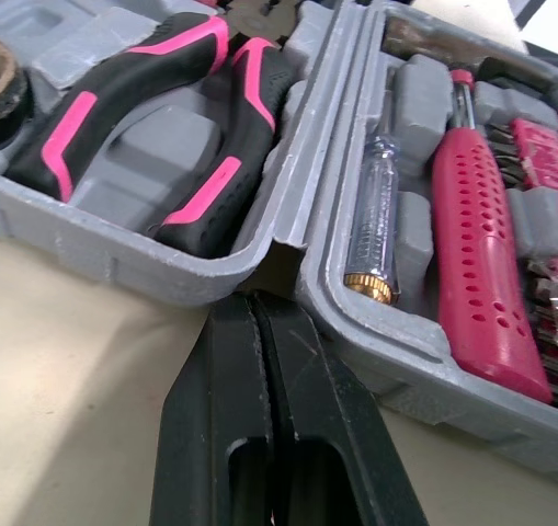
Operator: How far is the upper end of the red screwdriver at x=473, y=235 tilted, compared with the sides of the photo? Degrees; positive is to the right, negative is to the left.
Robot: -6
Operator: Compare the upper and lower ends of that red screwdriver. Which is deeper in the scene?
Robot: upper
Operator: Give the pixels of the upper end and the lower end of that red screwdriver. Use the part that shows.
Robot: x=455, y=70 and x=488, y=399
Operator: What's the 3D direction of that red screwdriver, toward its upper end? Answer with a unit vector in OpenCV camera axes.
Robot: (0.22, -0.71, 0.67)
